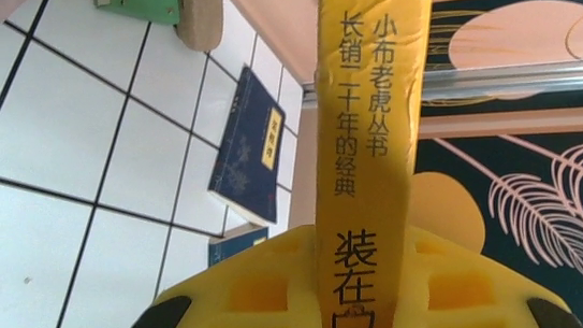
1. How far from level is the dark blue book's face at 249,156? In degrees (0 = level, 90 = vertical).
5°.
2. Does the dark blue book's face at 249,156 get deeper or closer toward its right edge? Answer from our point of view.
Deeper.
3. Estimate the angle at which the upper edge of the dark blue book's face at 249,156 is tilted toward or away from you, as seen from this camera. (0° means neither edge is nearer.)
Away by 8°.
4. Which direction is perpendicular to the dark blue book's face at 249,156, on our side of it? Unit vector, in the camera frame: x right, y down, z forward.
(0.89, -0.07, -0.45)
